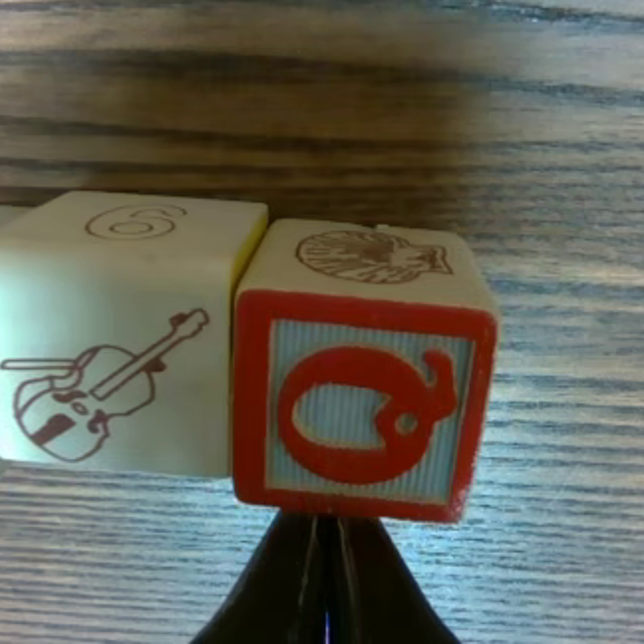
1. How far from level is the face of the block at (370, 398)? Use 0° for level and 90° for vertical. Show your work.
Normal (right, down, forward): [-0.09, 0.37, -0.92]
Up: [-0.07, 0.40, -0.91]
Result: 2°
